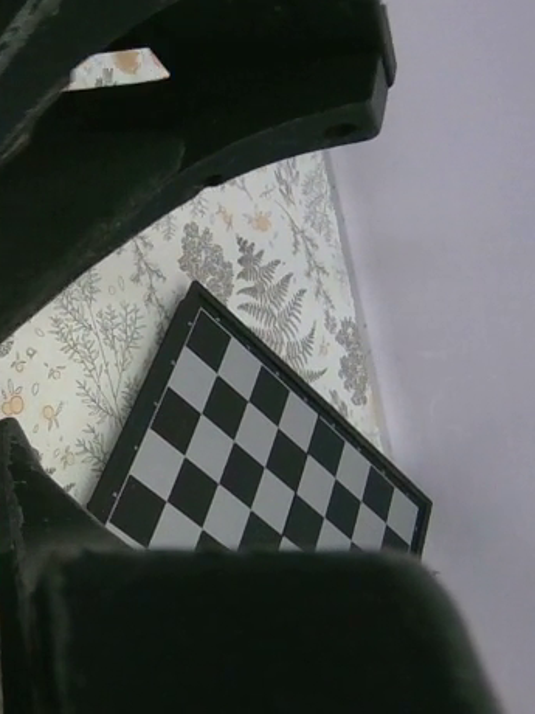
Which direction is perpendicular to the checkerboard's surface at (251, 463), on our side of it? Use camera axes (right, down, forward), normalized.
x=0.76, y=-0.18, z=-0.63
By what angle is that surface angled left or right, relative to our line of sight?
49 degrees right
